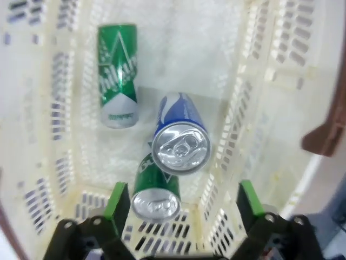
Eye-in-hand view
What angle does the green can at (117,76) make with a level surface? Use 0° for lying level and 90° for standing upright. 0°
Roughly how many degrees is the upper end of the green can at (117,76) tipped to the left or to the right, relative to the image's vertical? to the right by 2°
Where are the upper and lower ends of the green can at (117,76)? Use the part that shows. (120,23) and (117,128)
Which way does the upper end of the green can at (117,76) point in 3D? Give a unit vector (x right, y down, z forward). (0.08, -0.93, -0.36)
